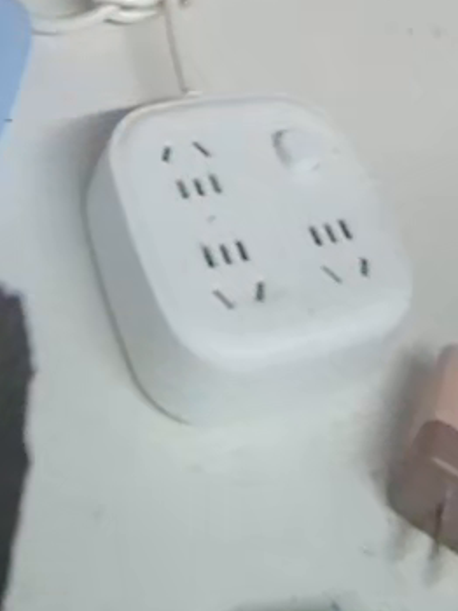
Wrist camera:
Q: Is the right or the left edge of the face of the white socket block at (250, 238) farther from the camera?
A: right
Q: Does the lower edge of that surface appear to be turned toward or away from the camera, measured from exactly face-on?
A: toward
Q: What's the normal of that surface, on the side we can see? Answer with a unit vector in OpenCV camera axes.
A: (0.33, -0.58, -0.74)
